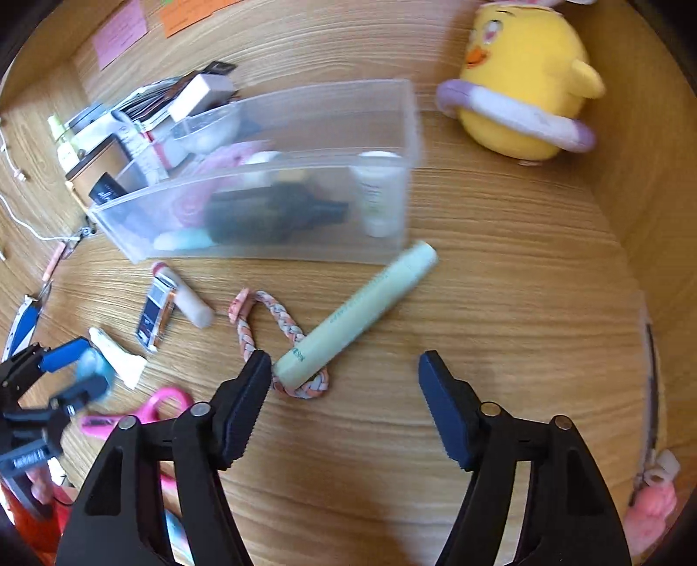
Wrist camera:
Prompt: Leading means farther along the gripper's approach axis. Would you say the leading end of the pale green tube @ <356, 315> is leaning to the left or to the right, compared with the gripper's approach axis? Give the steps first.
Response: Ends: right <432, 247>; left <279, 380>
Axis, left to right (right, down, forward): [0.74, -0.60, 0.32]
Fingers: [-0.02, -0.23, 0.97]
Result: Right.

